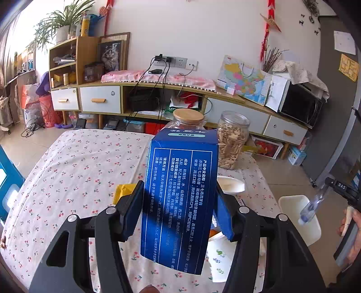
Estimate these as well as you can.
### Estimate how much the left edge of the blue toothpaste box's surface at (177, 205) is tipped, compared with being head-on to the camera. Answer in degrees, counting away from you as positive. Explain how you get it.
Normal (right, down, forward): [-0.20, -0.26, -0.95]
Result: 13

